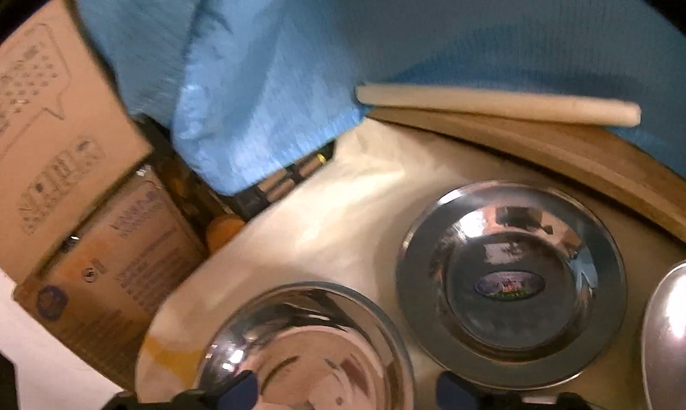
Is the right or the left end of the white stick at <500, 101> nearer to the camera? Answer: Right
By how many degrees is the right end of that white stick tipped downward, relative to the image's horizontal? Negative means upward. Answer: 6
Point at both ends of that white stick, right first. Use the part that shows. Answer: <639, 131> and <356, 101>
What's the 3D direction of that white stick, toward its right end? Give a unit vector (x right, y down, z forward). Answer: x=0.77, y=0.12, z=-0.63
